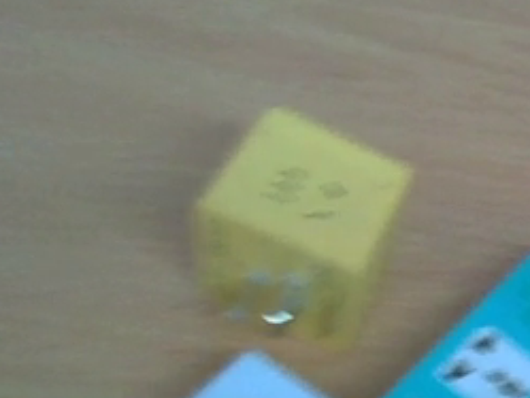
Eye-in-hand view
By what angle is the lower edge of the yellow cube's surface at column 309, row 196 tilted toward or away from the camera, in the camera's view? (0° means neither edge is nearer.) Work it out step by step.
Normal (right, down, forward): x=0.06, y=-0.64, z=-0.77
Result: 40 degrees toward the camera.
